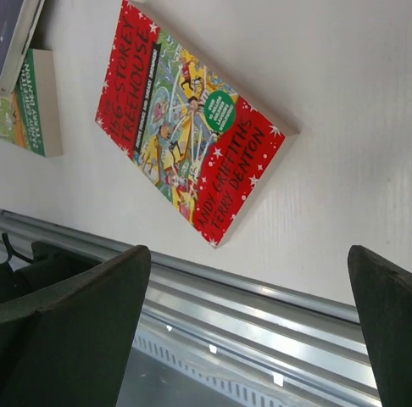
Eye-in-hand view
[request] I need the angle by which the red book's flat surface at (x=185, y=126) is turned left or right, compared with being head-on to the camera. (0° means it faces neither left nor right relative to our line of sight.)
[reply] left by 45 degrees
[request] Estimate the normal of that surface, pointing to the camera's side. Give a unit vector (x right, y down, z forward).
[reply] (-0.66, 0.26, -0.71)
